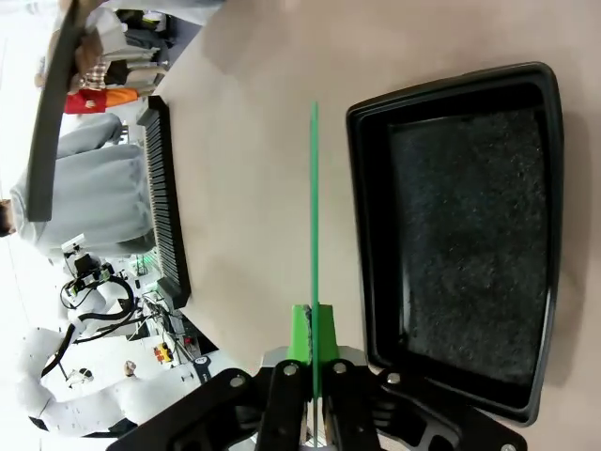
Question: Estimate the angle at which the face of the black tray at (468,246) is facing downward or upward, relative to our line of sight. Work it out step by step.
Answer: Normal (right, down, forward): (-0.82, 0.15, -0.55)
Result: down by 13 degrees

